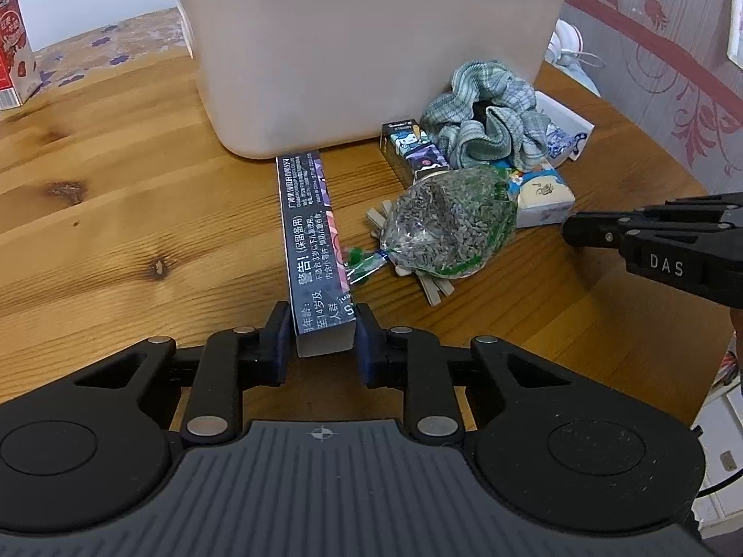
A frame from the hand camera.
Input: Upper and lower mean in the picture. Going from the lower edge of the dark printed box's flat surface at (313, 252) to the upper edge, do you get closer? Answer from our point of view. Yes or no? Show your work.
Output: Normal (right, down, forward): [-0.11, -0.56, -0.82]
Result: no
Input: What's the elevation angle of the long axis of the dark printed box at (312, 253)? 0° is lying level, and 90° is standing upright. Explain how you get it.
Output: Ends: upper (294, 153); lower (331, 353)
Axis, lower to upper (right, down, forward): [-0.23, -0.79, 0.57]
Up: [0.12, -0.56, -0.82]
Result: 3°
